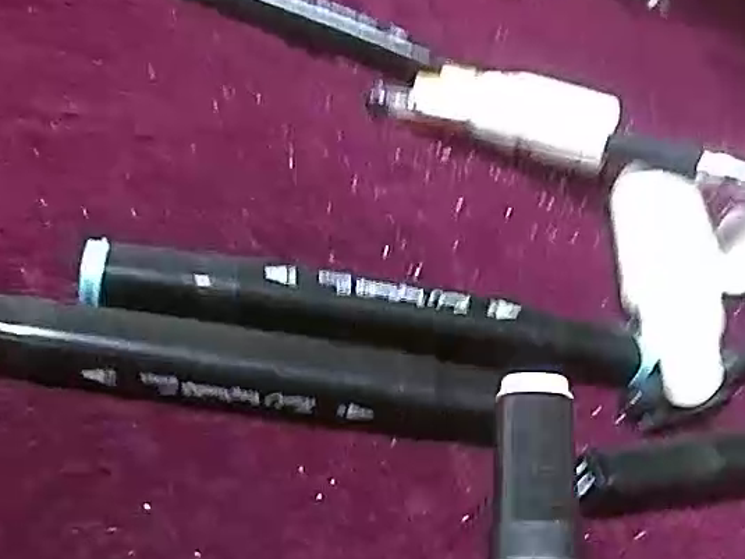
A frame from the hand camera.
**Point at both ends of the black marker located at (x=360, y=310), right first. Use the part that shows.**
(x=641, y=361) and (x=79, y=266)

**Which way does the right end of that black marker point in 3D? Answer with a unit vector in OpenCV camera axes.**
x=0.95, y=0.18, z=0.24

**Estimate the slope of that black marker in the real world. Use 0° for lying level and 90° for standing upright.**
1 degree

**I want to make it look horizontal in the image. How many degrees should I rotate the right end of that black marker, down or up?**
Turn it up by 10 degrees

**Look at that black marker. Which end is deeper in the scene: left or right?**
Right

